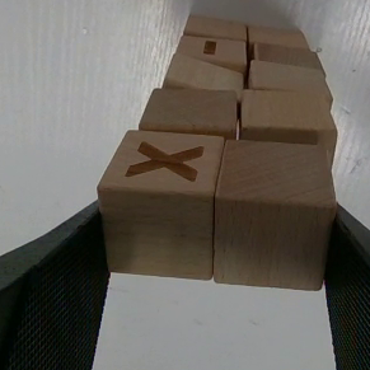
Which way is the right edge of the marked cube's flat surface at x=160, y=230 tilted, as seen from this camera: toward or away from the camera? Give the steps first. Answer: Normal (right, down, forward): x=-0.15, y=0.55, z=-0.82
Result: Toward.
